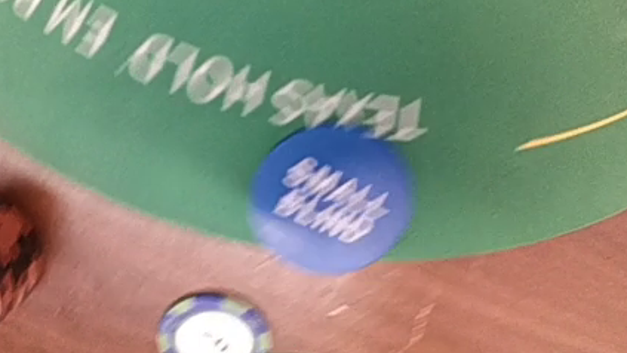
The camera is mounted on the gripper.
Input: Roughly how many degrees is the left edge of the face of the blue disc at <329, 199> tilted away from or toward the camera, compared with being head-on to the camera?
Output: 4° toward the camera
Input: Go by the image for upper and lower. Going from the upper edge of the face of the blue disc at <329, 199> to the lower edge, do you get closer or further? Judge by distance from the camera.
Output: further
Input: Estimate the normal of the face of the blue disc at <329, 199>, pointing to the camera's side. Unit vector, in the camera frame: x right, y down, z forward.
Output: x=0.04, y=0.32, z=-0.95
